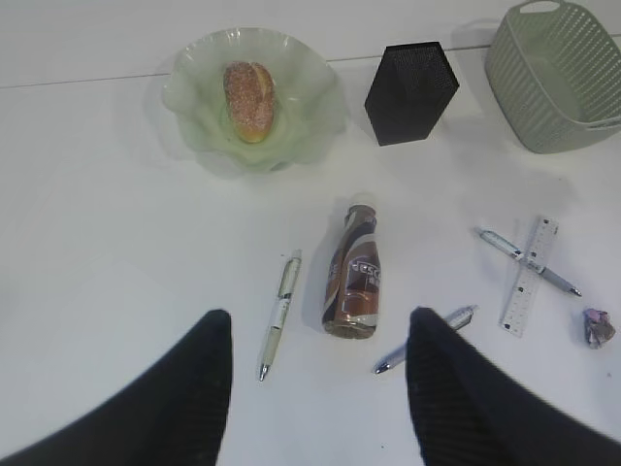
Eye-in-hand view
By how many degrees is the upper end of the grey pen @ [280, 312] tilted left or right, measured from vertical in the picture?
15° right
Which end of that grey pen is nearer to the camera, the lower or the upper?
lower
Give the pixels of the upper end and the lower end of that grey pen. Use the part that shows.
[296, 249] and [262, 381]
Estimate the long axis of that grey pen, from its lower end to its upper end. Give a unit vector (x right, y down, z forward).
(0.22, -0.88, 0.43)
